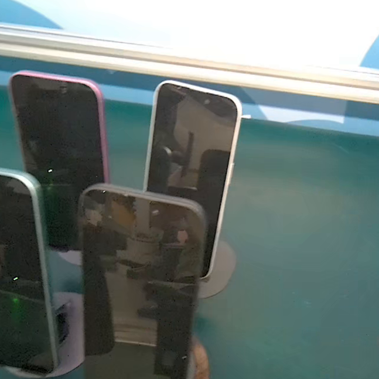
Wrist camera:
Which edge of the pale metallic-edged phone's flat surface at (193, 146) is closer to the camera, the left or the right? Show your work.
Normal (right, down, forward): (-0.31, 0.15, -0.94)
Result: Right.
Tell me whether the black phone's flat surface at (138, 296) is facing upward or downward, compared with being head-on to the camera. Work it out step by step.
Normal (right, down, forward): (-0.21, 0.27, -0.94)
Result: Down.
